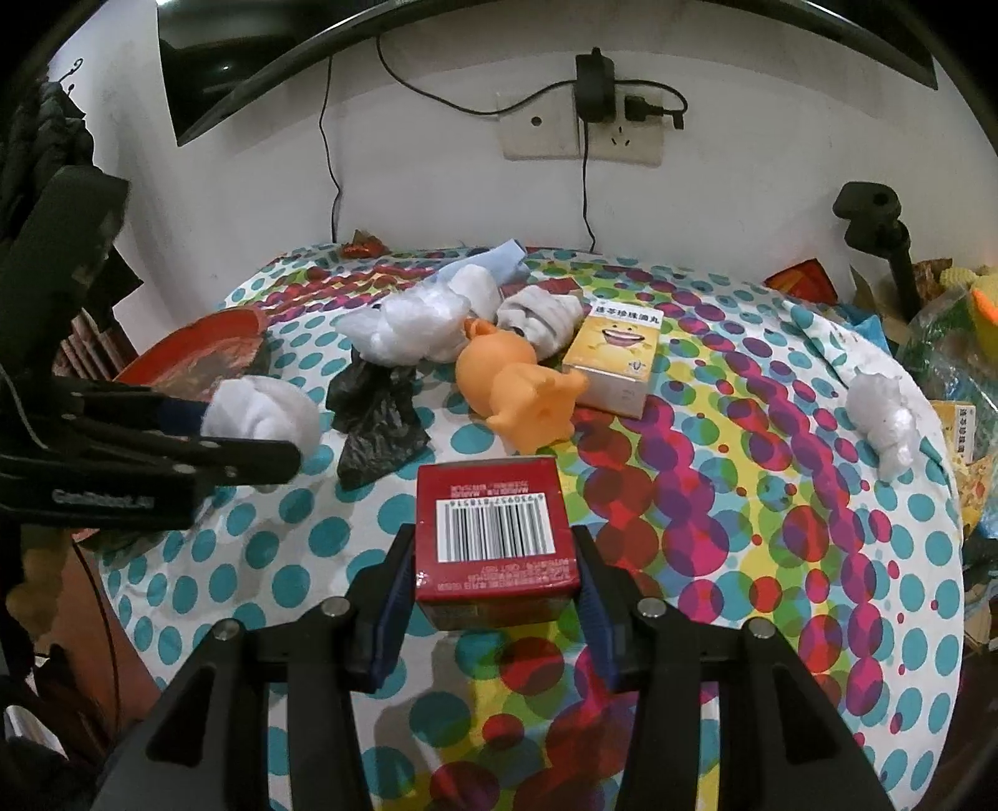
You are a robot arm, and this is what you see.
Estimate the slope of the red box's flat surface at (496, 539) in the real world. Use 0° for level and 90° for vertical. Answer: 8°
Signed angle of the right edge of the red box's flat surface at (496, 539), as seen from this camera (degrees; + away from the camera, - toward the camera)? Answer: 1
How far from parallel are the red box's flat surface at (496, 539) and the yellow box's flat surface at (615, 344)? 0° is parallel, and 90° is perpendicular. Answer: 8°
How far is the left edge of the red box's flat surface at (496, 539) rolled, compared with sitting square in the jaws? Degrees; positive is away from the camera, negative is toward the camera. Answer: 0
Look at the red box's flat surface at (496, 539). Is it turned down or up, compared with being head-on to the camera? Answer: up
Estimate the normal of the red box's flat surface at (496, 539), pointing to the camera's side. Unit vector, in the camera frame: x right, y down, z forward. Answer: (0.01, -0.69, -0.72)
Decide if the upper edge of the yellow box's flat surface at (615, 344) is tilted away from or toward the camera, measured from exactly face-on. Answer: away
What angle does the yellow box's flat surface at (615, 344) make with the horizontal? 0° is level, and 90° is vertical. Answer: 0°
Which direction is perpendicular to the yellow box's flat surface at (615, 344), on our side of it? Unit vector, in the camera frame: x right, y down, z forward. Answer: (-0.11, -0.73, -0.68)
